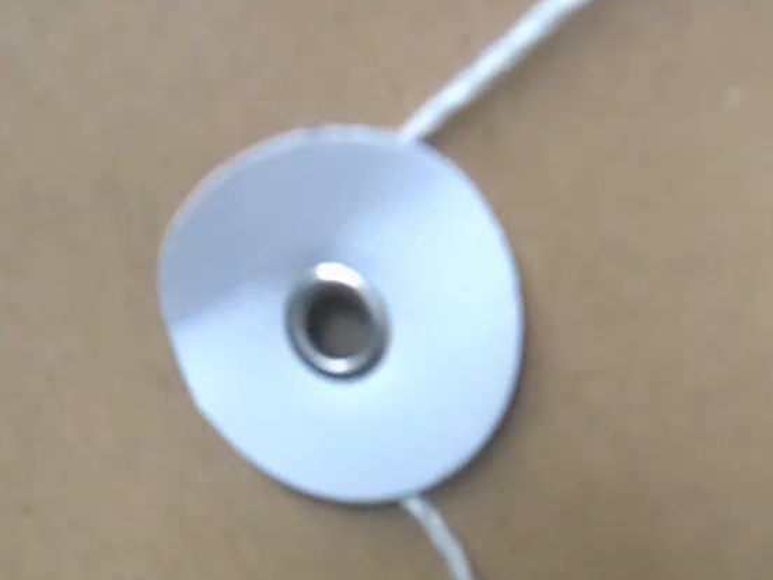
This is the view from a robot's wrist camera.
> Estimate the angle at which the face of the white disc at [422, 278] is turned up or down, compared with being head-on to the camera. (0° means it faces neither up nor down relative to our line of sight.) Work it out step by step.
Normal (right, down, forward): [-0.26, 0.10, -0.96]
Result: 5° down
